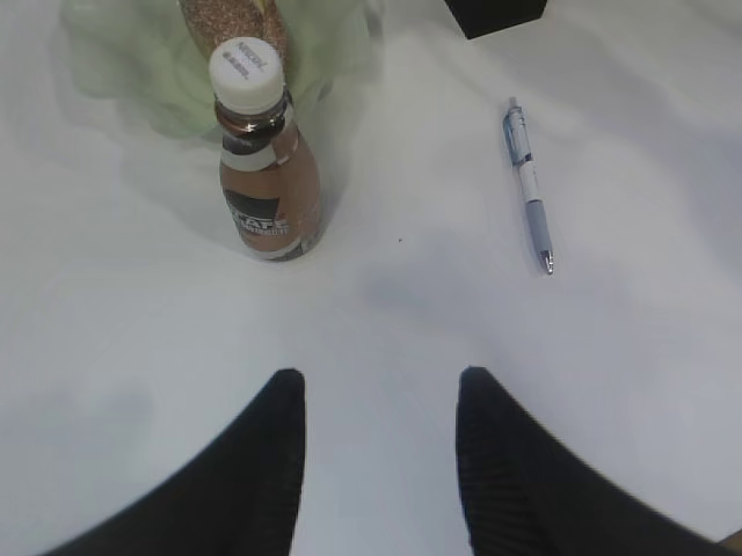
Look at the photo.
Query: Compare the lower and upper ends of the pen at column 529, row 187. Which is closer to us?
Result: the lower end
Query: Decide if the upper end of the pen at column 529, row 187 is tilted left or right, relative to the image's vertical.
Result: left
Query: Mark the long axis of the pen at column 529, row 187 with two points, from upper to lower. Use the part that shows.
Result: column 507, row 99 and column 551, row 274
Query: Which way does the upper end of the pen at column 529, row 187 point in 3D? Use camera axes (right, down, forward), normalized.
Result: (-0.10, -0.92, 0.37)
